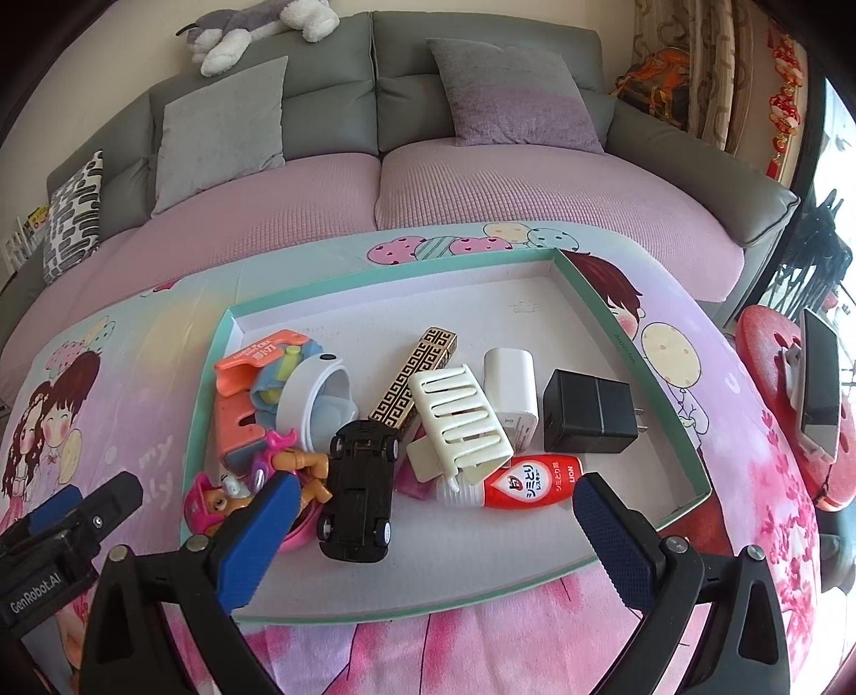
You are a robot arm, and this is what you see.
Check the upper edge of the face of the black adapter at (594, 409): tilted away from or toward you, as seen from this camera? Away
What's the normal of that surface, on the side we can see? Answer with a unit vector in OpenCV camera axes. x=0.04, y=-0.63, z=-0.77
